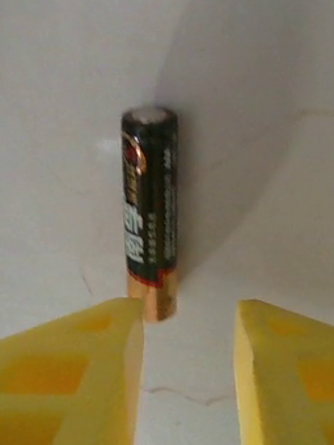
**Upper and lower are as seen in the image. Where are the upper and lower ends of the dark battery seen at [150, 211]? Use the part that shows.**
[147, 106] and [153, 322]

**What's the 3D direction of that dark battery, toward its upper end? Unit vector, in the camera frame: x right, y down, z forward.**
[-0.01, -0.82, -0.57]

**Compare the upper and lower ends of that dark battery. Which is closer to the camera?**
the upper end

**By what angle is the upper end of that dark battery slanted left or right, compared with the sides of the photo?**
2° left

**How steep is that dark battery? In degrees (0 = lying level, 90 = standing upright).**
3°

